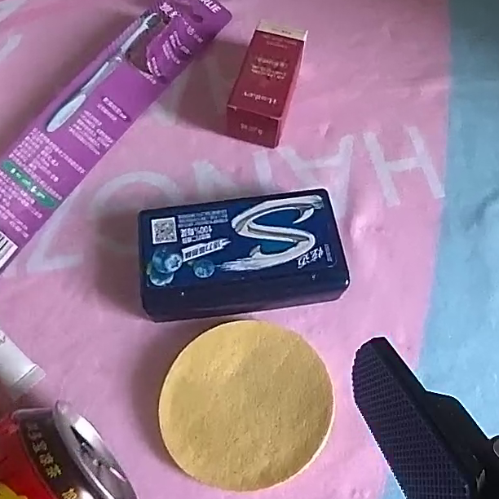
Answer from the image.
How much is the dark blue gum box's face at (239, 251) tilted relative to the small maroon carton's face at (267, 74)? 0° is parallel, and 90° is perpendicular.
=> 2 degrees.
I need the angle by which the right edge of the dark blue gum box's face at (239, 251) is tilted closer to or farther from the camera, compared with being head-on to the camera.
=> Farther by 1 degree.
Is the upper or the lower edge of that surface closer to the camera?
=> Lower.
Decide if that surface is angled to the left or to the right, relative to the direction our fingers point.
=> Left.
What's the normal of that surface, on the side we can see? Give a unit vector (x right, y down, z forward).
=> x=0.04, y=-0.38, z=-0.92
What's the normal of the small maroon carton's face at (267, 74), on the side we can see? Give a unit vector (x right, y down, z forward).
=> x=0.04, y=-0.35, z=-0.93
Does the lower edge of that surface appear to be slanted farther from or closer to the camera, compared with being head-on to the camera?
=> Closer.
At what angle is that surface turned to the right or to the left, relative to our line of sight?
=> Right by 4 degrees.
